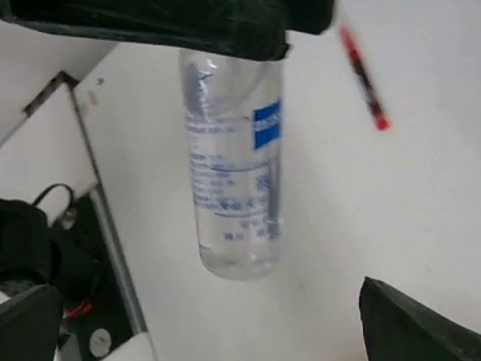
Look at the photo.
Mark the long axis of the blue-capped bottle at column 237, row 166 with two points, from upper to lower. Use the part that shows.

column 232, row 48 and column 242, row 279

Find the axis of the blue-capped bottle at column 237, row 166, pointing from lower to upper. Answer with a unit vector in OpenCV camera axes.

x=-0.04, y=-0.87, z=-0.50

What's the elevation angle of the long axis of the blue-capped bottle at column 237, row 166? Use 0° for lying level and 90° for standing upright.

43 degrees.

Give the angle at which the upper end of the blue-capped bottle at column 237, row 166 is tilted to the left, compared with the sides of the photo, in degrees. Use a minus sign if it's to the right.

3

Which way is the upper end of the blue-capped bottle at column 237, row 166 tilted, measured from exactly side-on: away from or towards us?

Towards.

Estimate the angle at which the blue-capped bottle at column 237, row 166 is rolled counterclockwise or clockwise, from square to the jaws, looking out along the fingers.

2 degrees CCW.

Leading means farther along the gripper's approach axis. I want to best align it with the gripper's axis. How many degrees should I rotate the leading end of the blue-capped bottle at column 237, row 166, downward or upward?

Turn it 75 degrees down.

